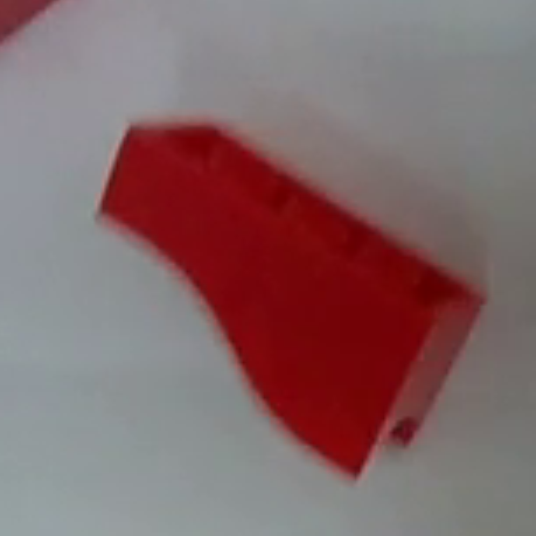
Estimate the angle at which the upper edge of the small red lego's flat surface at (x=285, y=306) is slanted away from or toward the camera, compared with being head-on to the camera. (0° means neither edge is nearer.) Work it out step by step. Normal (right, down, forward): (-0.39, 0.03, -0.92)
Result: 3° toward.
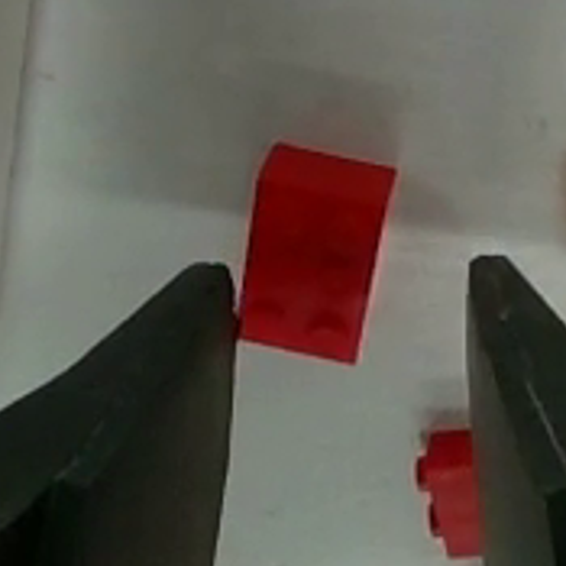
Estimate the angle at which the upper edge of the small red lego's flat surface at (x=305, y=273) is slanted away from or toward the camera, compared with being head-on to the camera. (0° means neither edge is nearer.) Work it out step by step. Normal (right, down, forward): (-0.22, 0.41, -0.89)
Result: 24° toward.
